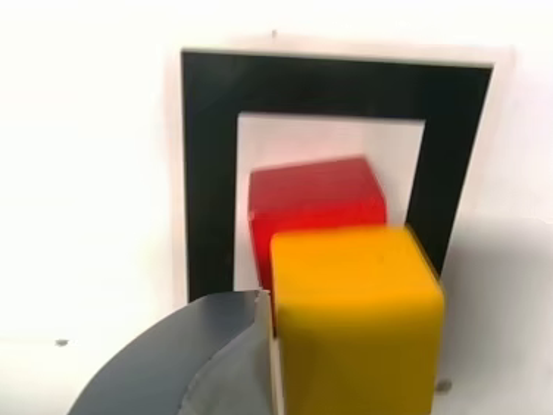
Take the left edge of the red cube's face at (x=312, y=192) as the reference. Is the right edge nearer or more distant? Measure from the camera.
Nearer
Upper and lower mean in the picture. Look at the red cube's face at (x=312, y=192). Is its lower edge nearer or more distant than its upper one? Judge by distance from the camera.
Nearer
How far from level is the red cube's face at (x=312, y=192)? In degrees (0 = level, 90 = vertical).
88°
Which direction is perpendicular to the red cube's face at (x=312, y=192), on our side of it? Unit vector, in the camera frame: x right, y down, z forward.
(-0.13, -0.91, -0.40)
